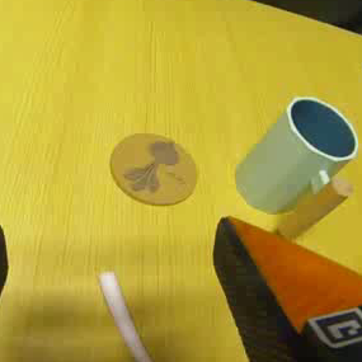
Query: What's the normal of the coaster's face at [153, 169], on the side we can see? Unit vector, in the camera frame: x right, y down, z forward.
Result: x=0.38, y=-0.48, z=-0.79
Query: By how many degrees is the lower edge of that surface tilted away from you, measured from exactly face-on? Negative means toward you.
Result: -32
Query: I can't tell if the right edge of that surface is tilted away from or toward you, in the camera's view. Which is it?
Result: Away
